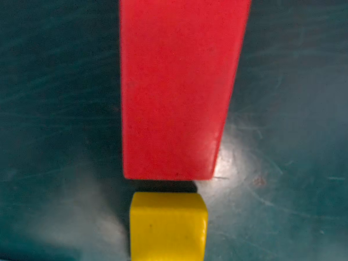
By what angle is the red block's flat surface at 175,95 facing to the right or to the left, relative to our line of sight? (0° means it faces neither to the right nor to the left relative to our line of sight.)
To the right by 7 degrees.
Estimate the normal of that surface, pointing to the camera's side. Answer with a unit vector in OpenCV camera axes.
x=0.11, y=0.28, z=-0.95
